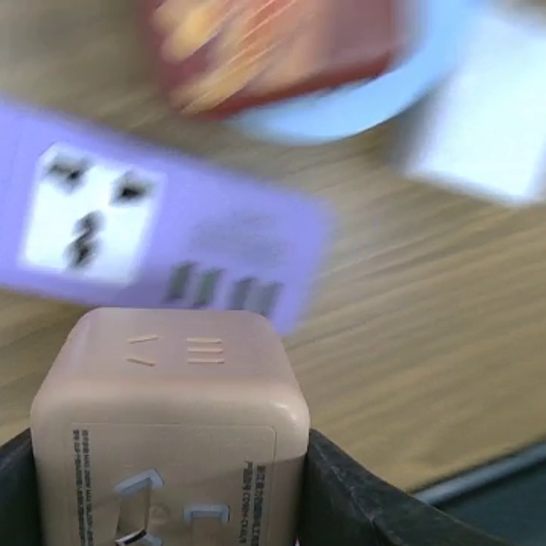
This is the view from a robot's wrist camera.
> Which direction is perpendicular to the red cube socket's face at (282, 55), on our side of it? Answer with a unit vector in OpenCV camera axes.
[0.29, 0.34, -0.90]
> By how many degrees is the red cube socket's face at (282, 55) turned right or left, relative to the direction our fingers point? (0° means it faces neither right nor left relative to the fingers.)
11 deg right
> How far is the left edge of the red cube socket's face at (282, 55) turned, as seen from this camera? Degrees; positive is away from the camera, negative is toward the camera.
-18
